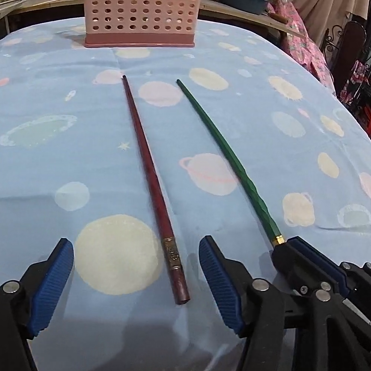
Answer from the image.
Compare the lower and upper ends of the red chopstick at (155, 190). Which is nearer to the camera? the lower end
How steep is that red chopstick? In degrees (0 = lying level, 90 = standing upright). 0 deg
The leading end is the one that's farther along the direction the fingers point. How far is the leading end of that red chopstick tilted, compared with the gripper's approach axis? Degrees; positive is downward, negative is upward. -38
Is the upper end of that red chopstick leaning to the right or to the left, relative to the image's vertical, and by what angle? 15 deg to the left
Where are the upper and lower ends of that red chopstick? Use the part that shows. (123, 76) and (184, 304)
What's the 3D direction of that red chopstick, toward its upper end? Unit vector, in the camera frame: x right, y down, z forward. (-0.29, -0.80, 0.52)
